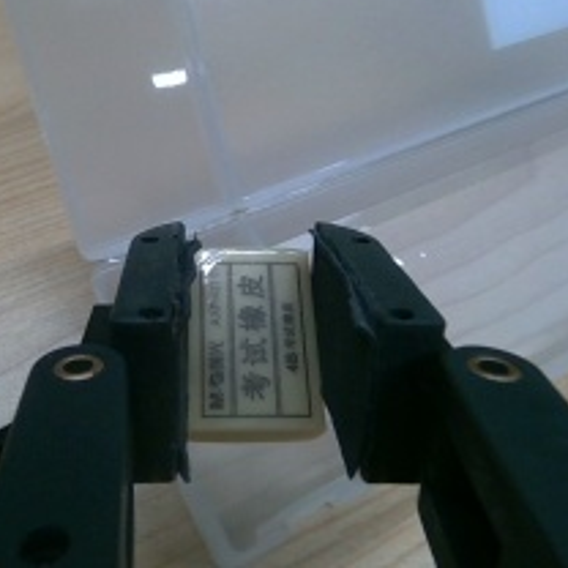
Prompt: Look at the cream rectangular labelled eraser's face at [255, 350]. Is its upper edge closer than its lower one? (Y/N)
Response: N

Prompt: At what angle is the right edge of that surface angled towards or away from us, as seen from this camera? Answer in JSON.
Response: {"direction": "away", "degrees": 8}

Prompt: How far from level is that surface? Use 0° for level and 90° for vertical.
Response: 4°

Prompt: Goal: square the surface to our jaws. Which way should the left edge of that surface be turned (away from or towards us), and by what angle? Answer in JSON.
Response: {"turn": "away", "degrees": 2}

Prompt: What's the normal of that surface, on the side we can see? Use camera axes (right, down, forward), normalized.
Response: x=0.16, y=-0.52, z=-0.84

